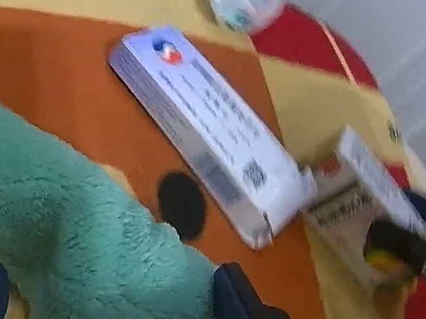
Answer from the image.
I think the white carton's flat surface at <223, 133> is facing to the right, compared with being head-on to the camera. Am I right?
yes

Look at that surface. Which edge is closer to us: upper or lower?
lower

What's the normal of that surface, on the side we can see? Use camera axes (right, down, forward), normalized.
x=0.54, y=-0.46, z=-0.71

